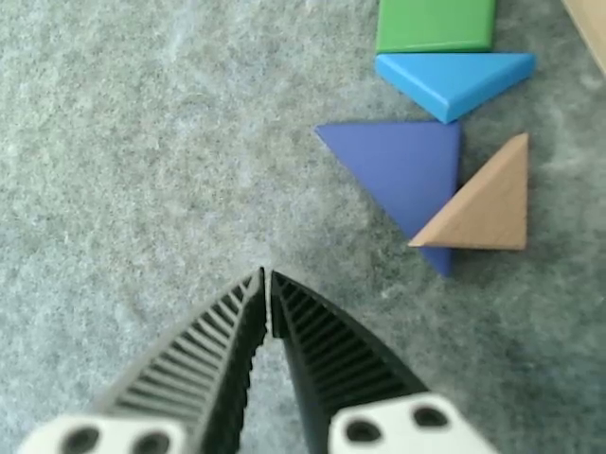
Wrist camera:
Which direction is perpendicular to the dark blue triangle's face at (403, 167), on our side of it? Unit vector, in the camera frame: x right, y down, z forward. (-0.28, -0.06, -0.96)
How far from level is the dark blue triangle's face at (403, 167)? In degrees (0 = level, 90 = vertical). 4 degrees
